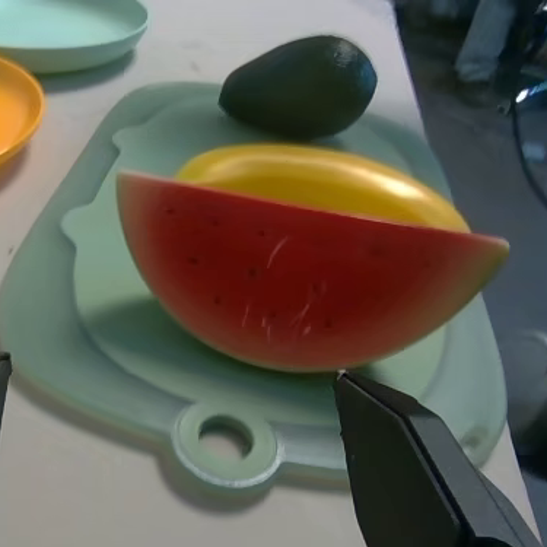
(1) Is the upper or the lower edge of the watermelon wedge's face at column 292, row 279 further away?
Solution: lower
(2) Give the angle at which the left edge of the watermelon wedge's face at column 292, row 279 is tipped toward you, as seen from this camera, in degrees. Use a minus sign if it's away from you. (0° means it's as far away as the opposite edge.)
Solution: -1
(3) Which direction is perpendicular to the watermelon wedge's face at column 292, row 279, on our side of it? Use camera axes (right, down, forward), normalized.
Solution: (-0.05, 0.24, -0.97)
